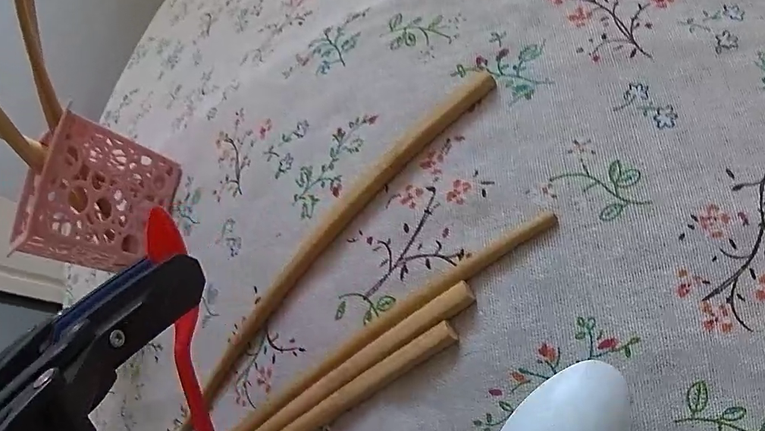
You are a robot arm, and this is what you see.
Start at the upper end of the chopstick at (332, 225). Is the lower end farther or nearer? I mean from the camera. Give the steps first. Ends: lower (202, 398); upper (489, 75)
Axis, upper to lower (right, down, forward): (-0.69, 0.70, 0.19)
Result: Farther
